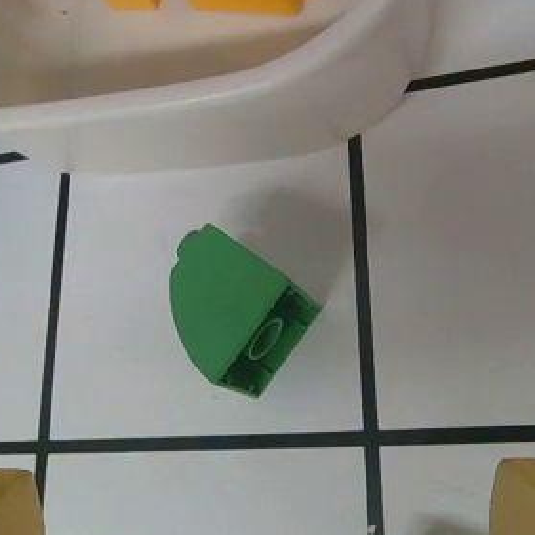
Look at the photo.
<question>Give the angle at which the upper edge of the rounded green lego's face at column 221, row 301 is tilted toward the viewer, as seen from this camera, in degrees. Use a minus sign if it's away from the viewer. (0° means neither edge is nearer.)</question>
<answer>-14</answer>
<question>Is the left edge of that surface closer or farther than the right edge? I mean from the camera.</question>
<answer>farther</answer>
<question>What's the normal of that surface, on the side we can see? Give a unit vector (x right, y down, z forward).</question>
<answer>(-0.31, -0.27, -0.91)</answer>
